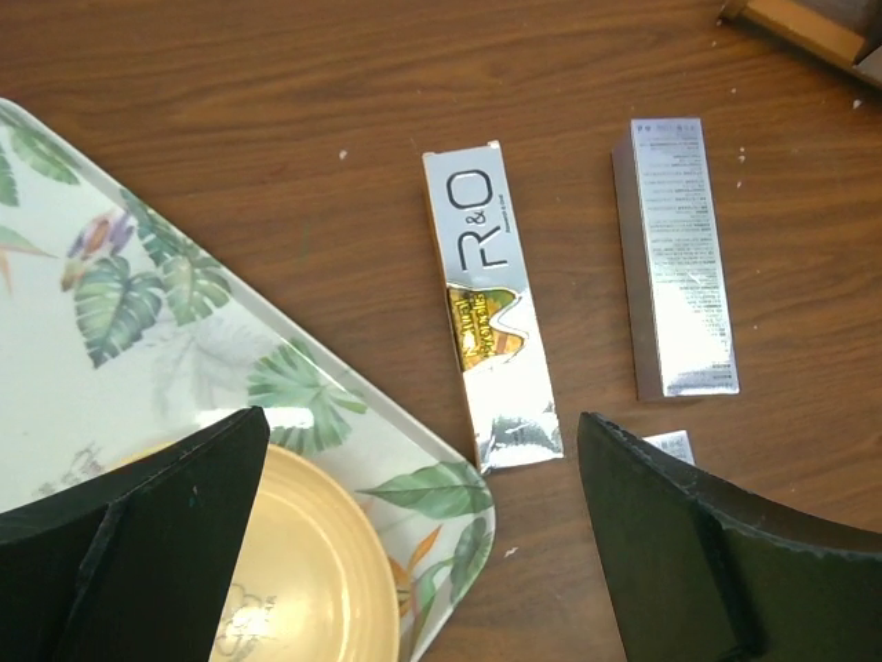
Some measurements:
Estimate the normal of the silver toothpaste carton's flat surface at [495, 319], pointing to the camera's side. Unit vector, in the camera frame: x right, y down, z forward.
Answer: x=-0.04, y=-0.20, z=-0.98
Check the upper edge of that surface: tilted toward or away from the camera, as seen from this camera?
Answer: away from the camera
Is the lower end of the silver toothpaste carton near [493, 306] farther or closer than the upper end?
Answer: closer
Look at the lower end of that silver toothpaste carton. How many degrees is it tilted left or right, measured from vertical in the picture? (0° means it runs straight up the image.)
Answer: right by 14°
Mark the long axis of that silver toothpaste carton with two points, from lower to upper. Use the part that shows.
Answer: [531, 463] and [454, 146]
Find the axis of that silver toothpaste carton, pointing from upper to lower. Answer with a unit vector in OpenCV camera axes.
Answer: x=0.21, y=0.96, z=-0.20
